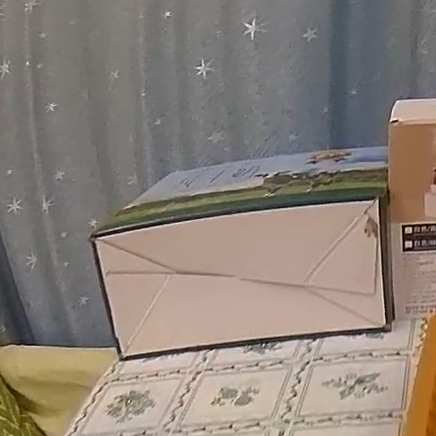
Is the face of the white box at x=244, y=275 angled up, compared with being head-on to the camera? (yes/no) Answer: No
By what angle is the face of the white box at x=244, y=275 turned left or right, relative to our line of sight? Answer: 16 degrees left
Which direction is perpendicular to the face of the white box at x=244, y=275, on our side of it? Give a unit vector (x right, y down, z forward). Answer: x=-0.30, y=0.27, z=-0.91
